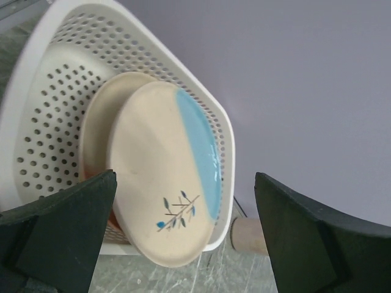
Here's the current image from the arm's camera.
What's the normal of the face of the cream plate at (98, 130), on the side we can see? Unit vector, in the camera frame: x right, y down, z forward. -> (0.90, -0.07, -0.42)
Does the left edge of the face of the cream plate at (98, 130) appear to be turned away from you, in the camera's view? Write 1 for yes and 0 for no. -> 0
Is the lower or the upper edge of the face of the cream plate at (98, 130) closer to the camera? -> the lower edge
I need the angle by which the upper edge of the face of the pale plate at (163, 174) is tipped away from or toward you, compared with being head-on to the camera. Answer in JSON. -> {"direction": "away", "degrees": 4}
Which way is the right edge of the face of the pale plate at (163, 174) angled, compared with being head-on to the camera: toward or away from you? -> away
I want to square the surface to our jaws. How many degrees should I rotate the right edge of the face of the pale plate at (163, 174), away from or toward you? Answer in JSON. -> {"turn": "toward", "degrees": 56}
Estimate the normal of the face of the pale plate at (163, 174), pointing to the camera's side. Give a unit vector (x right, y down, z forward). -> (0.83, -0.11, -0.54)
